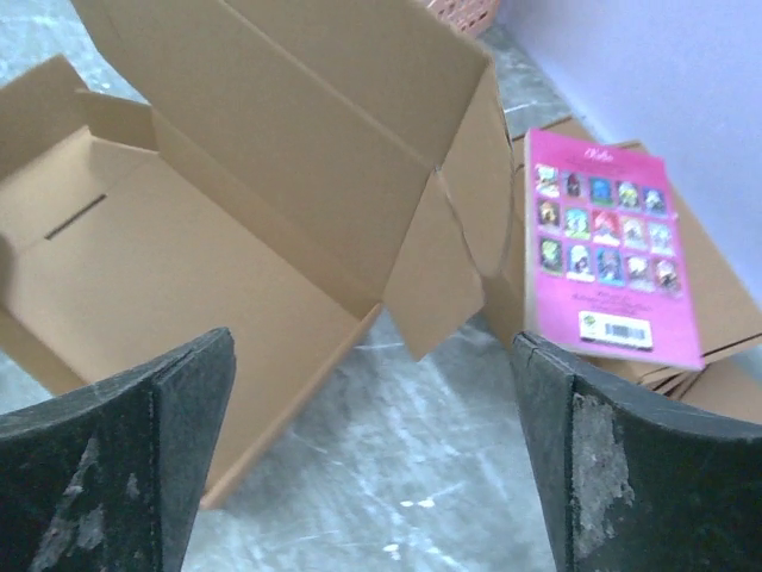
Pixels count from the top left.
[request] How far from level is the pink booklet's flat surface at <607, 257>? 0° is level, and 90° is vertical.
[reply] 0 degrees.
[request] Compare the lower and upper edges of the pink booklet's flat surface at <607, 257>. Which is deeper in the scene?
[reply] Upper.
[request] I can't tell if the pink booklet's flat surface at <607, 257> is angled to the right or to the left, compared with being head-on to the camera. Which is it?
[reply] Right.
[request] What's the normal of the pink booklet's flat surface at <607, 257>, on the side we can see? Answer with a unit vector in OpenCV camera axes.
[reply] (0.12, -0.44, -0.89)
